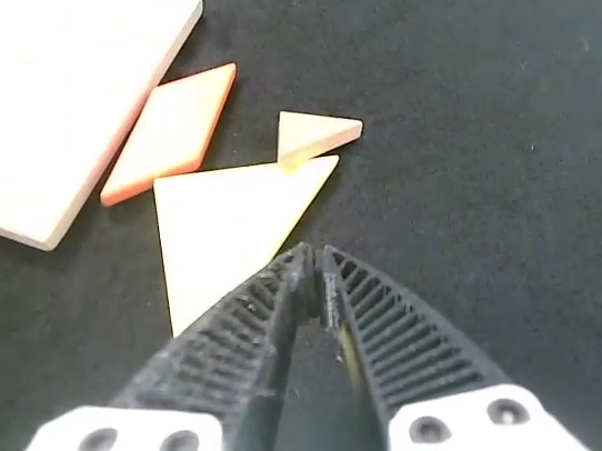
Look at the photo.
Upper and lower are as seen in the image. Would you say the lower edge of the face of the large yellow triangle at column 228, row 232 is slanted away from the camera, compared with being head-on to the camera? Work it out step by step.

Normal (right, down, forward): x=0.17, y=-0.34, z=-0.92
Result: No

